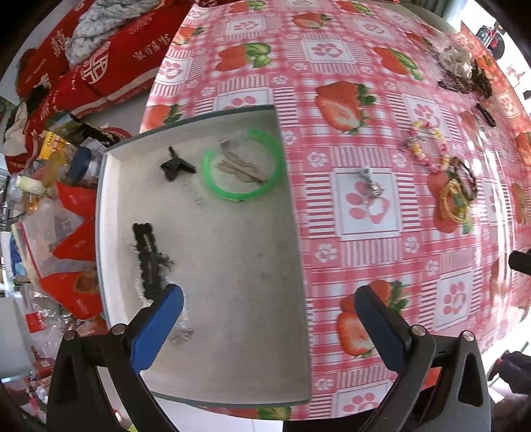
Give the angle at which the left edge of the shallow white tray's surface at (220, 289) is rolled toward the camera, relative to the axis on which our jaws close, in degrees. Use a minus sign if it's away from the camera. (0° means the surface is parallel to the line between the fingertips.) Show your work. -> Normal (right, down, forward): [-0.06, -0.16, -0.98]
Line between the fingertips: [1.00, 0.01, 0.00]
Result: -4
